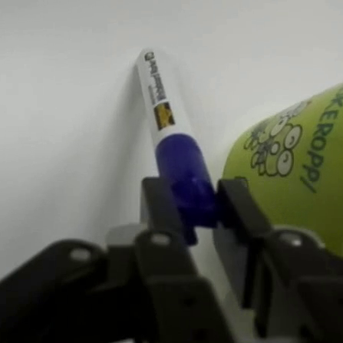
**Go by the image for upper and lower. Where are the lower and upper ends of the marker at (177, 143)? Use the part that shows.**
(207, 240) and (149, 48)

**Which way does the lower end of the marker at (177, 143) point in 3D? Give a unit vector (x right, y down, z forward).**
(0.15, 0.56, -0.81)

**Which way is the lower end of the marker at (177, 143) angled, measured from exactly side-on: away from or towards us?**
towards

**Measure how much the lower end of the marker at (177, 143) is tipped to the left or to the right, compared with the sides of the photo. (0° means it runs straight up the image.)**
right by 17 degrees

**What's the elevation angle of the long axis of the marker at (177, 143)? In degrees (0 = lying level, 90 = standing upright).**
45 degrees

